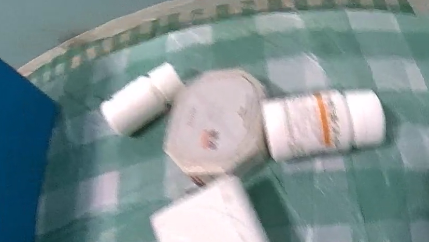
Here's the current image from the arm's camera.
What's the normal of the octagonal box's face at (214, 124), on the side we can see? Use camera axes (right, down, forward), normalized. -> [-0.29, -0.52, -0.81]
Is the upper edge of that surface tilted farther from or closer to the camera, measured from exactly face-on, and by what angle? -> farther by 32°
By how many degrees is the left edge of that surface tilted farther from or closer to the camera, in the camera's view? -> farther by 20°
